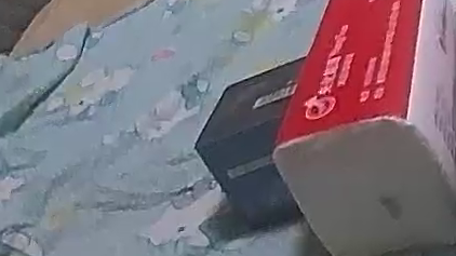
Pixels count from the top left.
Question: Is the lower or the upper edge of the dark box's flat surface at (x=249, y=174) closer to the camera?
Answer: Upper

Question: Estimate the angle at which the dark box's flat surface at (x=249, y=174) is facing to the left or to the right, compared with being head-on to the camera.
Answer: Left by 20°

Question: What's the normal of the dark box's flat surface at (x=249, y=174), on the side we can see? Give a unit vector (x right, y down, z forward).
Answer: [-0.31, 0.49, -0.81]

